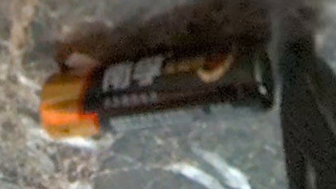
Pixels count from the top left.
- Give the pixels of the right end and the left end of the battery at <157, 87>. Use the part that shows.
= <271, 64> and <40, 112>
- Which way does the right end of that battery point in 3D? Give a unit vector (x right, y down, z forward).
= [0.89, -0.16, -0.42]
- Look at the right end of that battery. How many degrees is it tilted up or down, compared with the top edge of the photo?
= 12 degrees up
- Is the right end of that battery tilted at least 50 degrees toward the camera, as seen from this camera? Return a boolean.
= false
